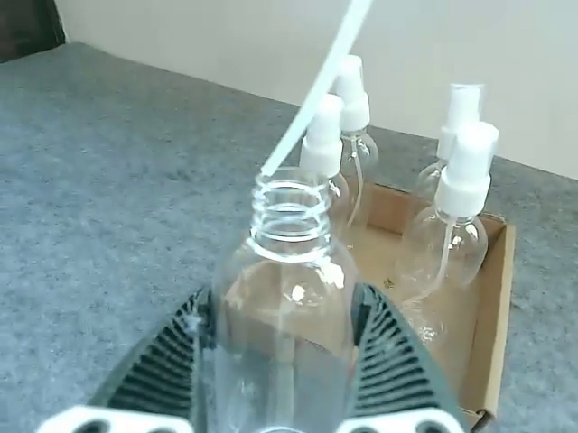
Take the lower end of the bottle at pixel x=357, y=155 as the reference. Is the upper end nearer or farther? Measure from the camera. Nearer.
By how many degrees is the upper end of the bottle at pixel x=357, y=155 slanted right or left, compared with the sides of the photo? 3° left.
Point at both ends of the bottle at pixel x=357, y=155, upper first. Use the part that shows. x=352, y=55 and x=362, y=248
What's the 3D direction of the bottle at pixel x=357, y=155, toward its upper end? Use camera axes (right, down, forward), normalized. x=-0.16, y=-0.72, z=-0.68
